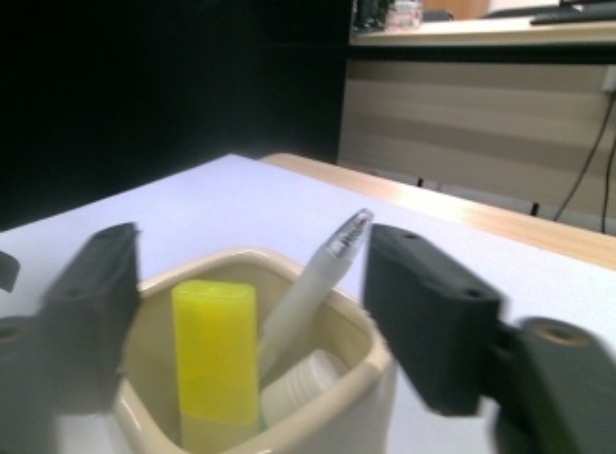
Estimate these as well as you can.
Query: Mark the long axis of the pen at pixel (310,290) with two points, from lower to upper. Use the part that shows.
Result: (251,368) and (369,211)
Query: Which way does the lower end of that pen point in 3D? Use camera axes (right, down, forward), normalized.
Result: x=-0.54, y=0.80, z=0.27
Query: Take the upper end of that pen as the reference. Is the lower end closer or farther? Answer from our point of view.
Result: Farther
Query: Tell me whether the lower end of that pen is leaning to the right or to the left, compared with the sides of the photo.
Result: Left
